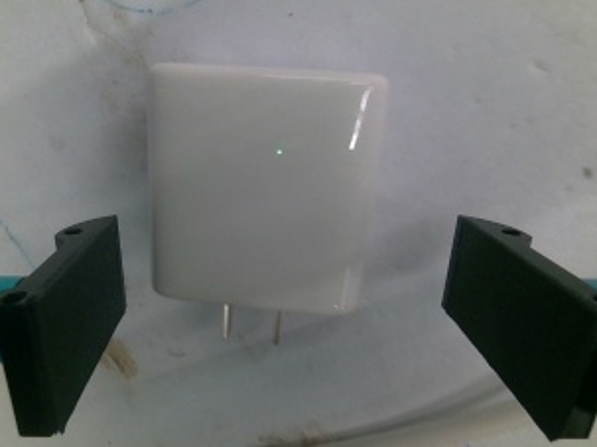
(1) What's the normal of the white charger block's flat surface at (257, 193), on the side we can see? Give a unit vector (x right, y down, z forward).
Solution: x=0.00, y=0.26, z=-0.97
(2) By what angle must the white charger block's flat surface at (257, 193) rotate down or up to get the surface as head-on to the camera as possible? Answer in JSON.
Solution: {"turn": "up", "degrees": 11}
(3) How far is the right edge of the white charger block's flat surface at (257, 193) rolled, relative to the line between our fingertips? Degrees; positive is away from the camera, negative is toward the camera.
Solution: -6
